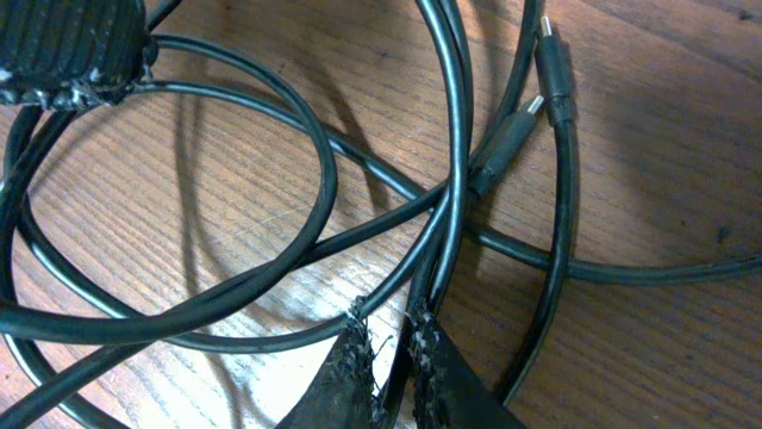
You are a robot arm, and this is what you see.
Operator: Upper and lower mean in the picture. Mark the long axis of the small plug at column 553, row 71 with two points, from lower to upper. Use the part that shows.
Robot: column 563, row 123 and column 543, row 17
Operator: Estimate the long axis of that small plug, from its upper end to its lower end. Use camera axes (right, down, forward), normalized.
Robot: (0.09, 0.98, -0.18)
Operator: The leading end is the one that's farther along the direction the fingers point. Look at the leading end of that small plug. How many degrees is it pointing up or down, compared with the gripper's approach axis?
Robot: Up by 55°
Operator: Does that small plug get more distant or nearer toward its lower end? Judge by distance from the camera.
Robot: Nearer
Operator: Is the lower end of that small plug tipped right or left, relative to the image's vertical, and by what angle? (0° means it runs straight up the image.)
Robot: Right by 11°
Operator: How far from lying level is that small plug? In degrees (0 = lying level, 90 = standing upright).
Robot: 0°
